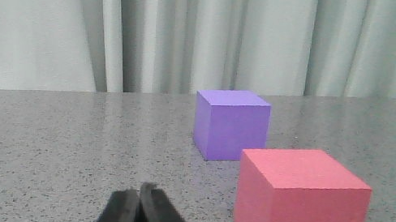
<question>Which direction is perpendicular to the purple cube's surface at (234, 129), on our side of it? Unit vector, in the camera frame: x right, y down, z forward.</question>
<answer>x=0.22, y=0.30, z=-0.93</answer>
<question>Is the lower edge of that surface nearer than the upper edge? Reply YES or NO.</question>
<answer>NO</answer>
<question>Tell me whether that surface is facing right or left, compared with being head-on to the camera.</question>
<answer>right</answer>
